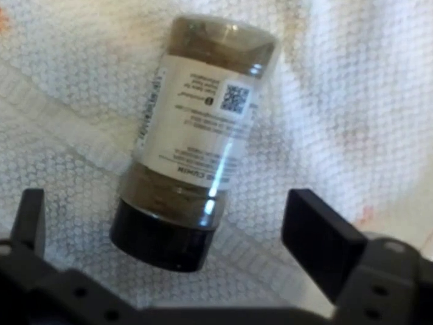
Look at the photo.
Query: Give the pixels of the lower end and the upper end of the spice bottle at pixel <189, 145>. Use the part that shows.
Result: <152, 264> and <227, 19>
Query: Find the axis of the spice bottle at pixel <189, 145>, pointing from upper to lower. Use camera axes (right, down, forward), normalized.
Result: [-0.29, 0.95, 0.12]
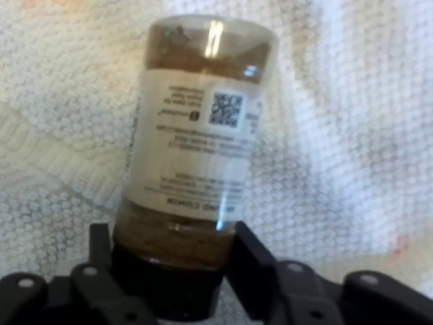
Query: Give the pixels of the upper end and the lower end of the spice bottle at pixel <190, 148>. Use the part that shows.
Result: <214, 16> and <168, 269>
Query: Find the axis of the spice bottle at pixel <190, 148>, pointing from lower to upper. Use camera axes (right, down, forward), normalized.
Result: [0.17, -0.99, -0.02]
